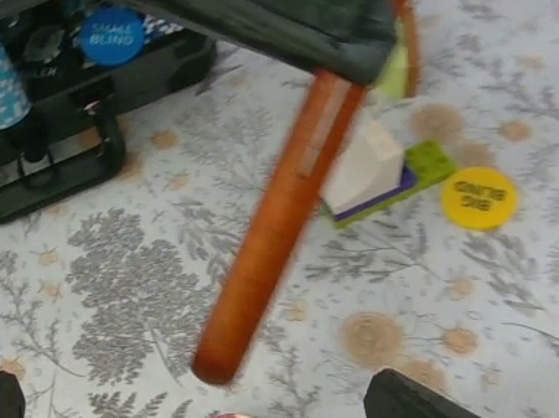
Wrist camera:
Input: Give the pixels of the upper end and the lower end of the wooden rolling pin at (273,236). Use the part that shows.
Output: (344,78) and (206,383)
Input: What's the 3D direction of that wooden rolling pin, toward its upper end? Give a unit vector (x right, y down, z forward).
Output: (0.41, -0.91, 0.02)
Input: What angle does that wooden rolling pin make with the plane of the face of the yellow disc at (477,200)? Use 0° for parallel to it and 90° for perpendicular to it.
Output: 26 degrees
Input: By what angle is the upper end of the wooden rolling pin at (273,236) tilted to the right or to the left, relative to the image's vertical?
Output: 24 degrees right
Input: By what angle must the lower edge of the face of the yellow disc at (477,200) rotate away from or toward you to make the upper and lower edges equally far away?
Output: Turn it 33 degrees away from me
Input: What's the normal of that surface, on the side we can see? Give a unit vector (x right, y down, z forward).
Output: (-0.09, -0.53, -0.84)
